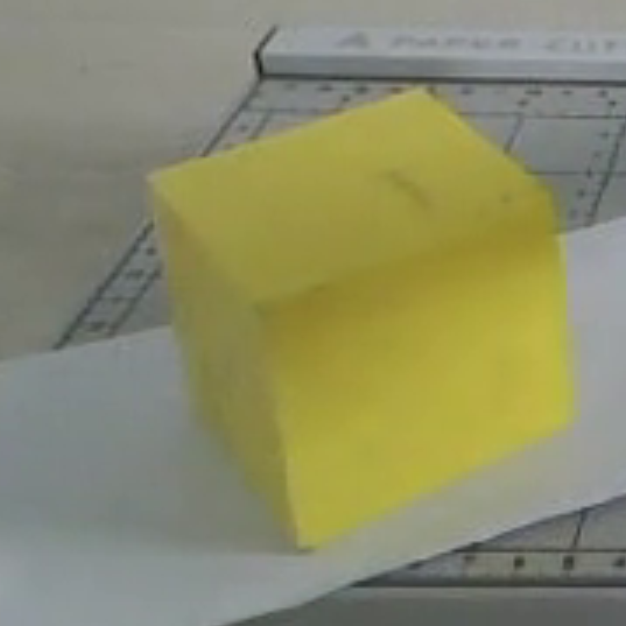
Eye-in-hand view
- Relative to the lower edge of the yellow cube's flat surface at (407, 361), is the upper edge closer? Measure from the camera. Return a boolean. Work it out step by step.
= Normal (right, down, forward): [0.38, 0.48, -0.79]
Result: True
